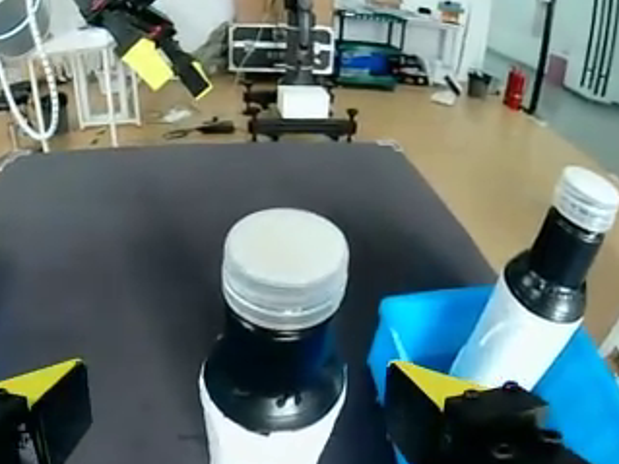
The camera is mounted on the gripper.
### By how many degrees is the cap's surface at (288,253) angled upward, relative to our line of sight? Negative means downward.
46

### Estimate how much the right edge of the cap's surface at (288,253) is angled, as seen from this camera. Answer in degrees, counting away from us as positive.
5

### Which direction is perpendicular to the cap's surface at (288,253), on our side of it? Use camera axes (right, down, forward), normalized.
[0.09, -0.75, -0.65]

